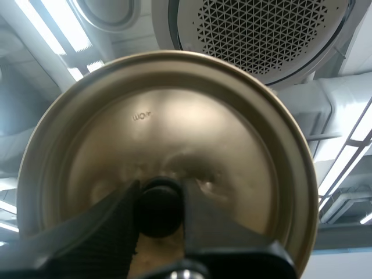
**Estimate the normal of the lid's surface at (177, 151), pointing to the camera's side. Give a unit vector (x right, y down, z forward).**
x=-0.05, y=-0.04, z=-1.00

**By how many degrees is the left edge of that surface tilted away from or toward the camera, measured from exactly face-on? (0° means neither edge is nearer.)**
away by 5°

